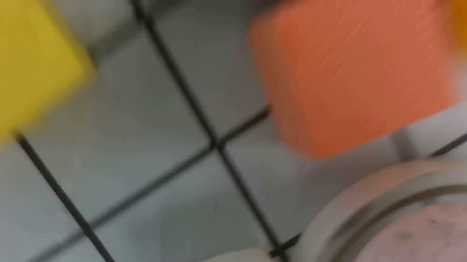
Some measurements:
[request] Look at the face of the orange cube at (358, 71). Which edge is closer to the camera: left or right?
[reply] the left edge
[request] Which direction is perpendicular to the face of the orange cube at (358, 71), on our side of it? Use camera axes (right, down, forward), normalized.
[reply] x=0.11, y=0.19, z=-0.98
